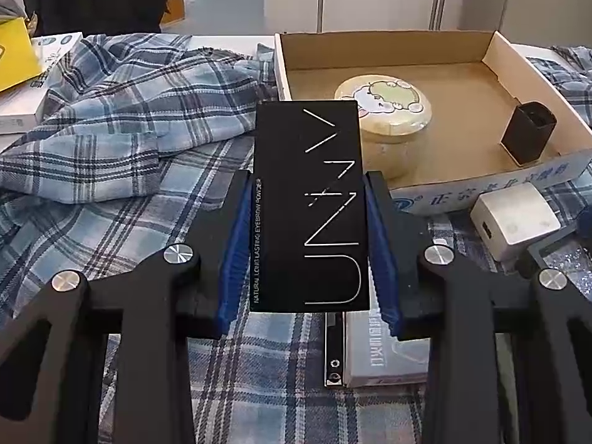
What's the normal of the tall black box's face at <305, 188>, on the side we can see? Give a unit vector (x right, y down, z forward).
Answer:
(-0.04, -0.16, -0.99)
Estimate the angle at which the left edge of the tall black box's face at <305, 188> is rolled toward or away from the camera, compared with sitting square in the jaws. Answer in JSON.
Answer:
{"direction": "away", "degrees": 2}
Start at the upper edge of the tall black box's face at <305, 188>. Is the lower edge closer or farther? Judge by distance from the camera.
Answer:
closer
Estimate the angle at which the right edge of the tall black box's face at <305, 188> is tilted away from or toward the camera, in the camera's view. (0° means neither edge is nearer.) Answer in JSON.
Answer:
{"direction": "toward", "degrees": 1}
